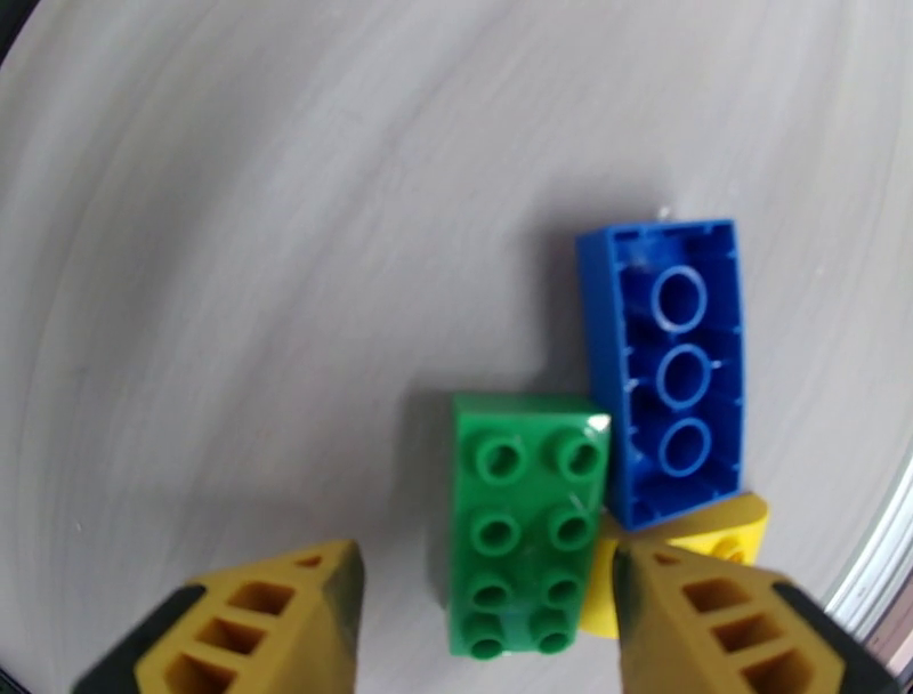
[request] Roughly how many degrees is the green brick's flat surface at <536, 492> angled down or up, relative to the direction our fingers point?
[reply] up by 23°
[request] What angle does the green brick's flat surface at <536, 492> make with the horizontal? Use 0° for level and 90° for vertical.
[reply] 5°
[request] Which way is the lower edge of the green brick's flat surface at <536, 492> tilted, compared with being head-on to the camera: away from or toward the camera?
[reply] away
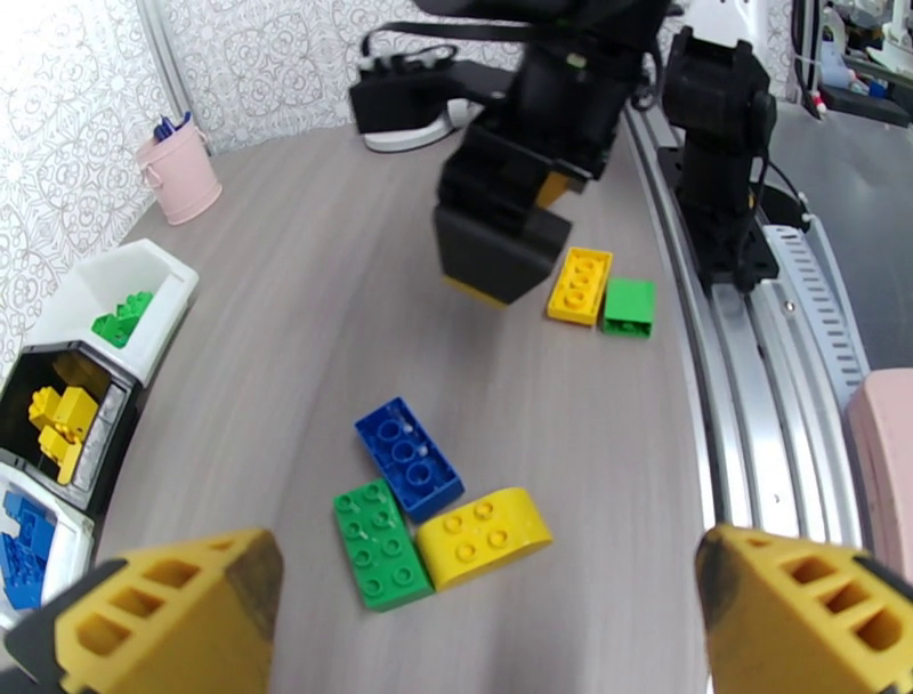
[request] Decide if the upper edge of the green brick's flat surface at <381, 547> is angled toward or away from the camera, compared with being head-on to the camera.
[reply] away
